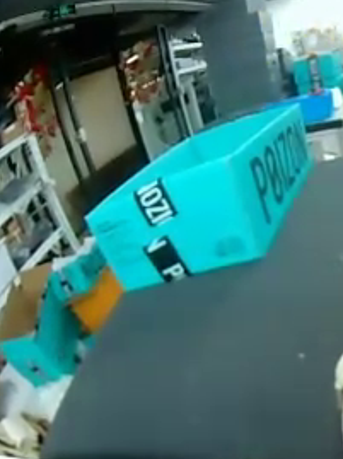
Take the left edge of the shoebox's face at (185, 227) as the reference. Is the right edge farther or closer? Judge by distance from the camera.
closer
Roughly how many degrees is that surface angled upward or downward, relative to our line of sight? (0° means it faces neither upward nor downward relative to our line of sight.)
31 degrees down
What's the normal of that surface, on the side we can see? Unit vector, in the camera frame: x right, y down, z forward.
x=-0.44, y=0.48, z=-0.76
